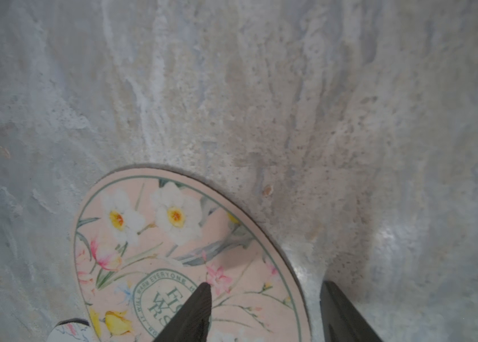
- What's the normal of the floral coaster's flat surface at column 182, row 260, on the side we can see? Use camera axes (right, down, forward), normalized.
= (-0.39, 0.19, -0.90)
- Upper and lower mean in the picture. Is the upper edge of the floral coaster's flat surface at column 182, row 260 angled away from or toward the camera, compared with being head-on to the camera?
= toward the camera
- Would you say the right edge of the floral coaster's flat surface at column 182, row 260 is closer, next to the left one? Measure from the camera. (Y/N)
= Y
